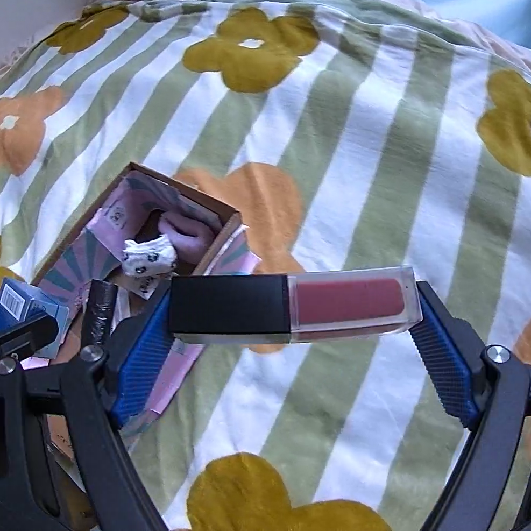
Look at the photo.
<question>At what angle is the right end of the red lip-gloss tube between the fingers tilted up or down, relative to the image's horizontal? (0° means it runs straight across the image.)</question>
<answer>3° up.</answer>
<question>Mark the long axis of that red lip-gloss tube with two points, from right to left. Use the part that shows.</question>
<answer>column 420, row 298 and column 168, row 310</answer>
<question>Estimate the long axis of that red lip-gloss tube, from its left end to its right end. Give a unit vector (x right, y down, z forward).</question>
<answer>(1.00, -0.04, -0.06)</answer>
